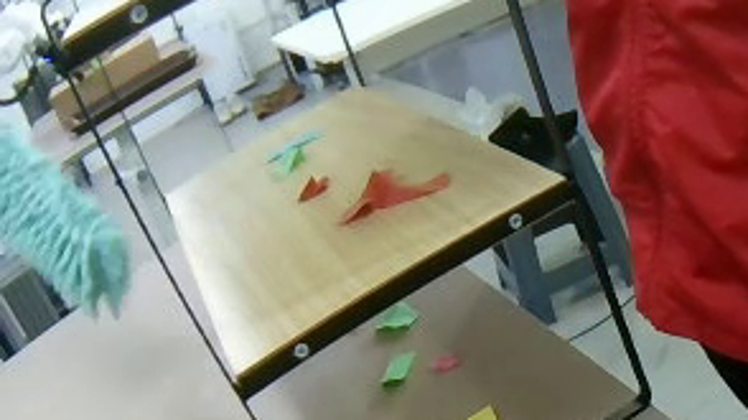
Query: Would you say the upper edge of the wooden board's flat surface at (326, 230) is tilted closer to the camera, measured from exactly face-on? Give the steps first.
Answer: Normal (right, down, forward): [-0.40, -0.85, -0.35]
Result: no
